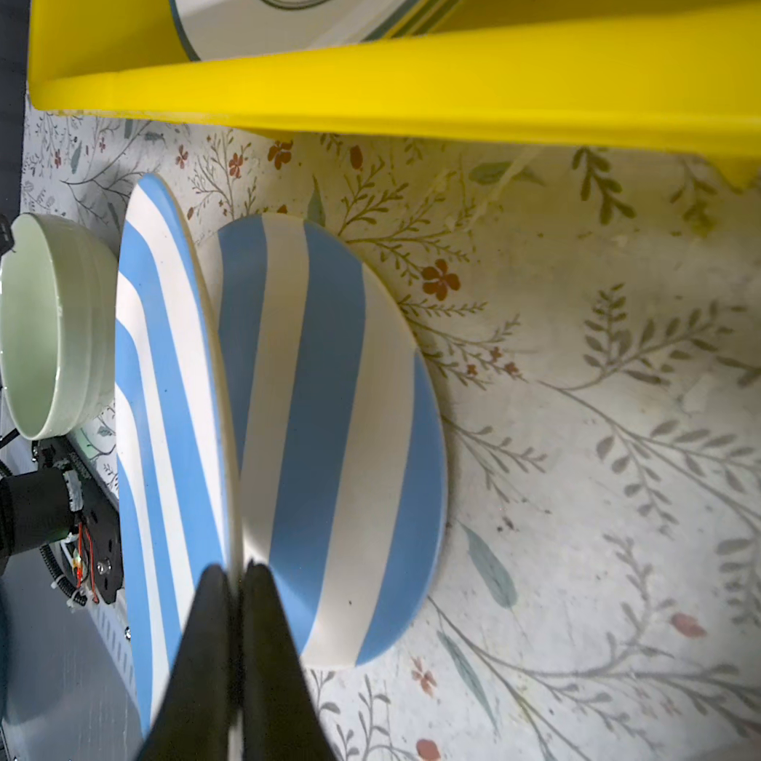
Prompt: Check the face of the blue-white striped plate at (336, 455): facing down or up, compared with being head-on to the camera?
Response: Down

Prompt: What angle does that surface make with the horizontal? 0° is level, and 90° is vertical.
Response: 0°

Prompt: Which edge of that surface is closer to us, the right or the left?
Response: The right edge

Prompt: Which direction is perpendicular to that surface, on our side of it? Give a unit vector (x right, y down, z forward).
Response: x=-0.58, y=0.12, z=-0.80

